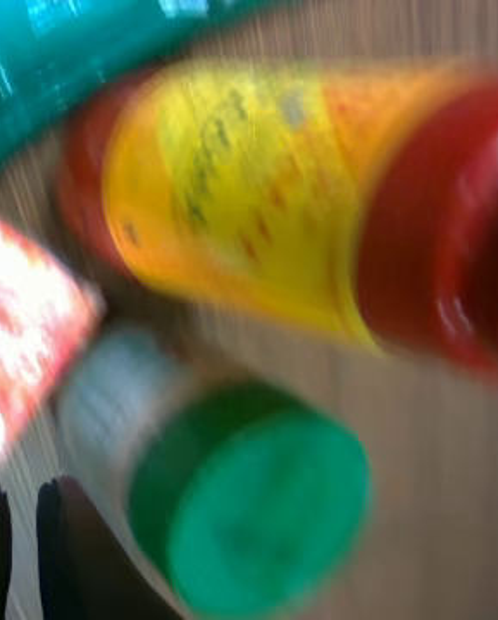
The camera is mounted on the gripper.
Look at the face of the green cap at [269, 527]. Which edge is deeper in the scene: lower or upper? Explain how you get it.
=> Normal (right, down, forward): [0.60, 0.26, -0.76]
Result: the lower edge
